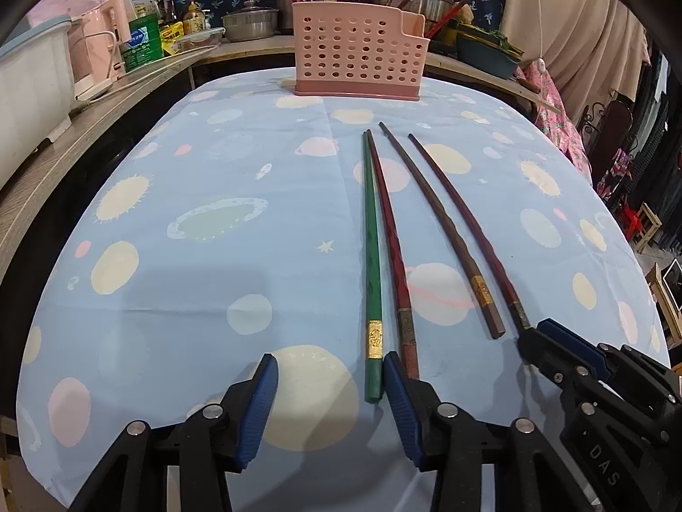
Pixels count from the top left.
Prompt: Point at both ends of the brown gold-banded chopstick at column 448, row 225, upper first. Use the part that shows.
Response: column 379, row 122 and column 500, row 337

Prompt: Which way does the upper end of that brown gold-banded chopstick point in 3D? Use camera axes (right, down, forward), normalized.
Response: x=-0.20, y=-0.78, z=0.59

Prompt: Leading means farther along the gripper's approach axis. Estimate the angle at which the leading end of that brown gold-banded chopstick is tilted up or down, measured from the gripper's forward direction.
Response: up by 44 degrees

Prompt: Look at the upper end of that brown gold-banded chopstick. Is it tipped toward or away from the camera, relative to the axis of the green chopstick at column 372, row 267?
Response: toward

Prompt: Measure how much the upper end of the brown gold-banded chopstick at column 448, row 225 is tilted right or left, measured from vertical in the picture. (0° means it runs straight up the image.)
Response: left by 29 degrees

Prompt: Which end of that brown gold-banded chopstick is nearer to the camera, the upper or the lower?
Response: lower

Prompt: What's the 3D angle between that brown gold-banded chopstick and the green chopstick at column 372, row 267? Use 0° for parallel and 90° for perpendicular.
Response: 14 degrees

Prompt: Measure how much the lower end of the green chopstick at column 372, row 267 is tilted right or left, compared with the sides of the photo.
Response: right by 2 degrees

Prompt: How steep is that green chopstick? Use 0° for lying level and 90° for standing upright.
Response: 0 degrees

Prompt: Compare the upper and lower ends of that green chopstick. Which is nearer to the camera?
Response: lower

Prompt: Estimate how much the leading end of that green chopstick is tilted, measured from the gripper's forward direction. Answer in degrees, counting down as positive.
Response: -43

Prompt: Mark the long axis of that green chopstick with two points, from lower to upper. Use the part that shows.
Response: column 373, row 403 and column 364, row 132

